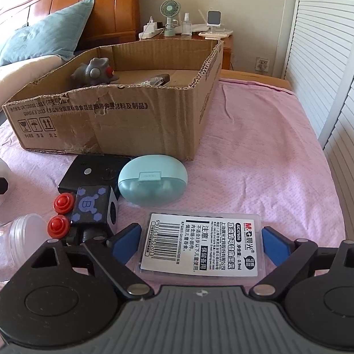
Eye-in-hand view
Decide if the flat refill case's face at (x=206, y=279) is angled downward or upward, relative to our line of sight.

Up

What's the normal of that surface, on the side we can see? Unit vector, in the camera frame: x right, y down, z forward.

x=-0.10, y=-0.84, z=-0.53

